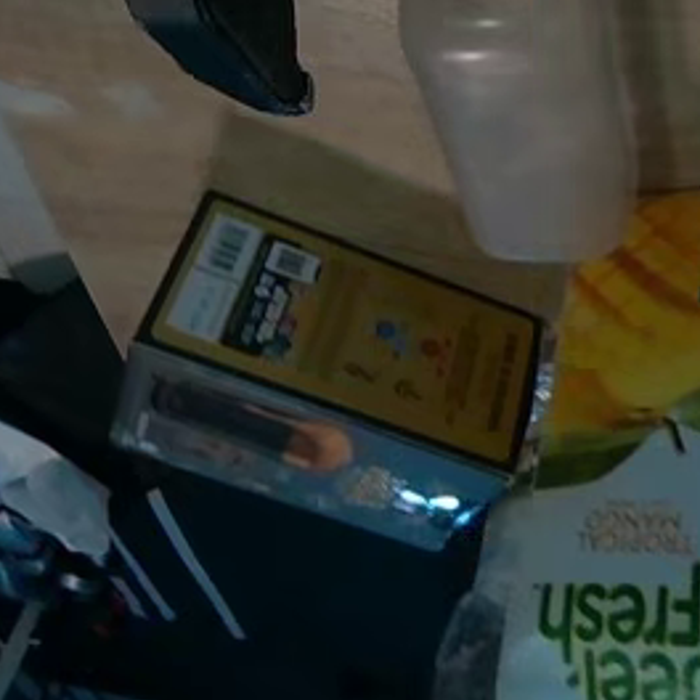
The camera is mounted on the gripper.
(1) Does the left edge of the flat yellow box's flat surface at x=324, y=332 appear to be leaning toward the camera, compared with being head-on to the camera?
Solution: yes
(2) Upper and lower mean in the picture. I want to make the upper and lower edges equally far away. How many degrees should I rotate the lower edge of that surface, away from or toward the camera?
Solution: turn it away from the camera by 25 degrees
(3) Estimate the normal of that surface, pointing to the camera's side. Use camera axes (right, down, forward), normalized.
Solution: [0.27, -0.40, -0.88]
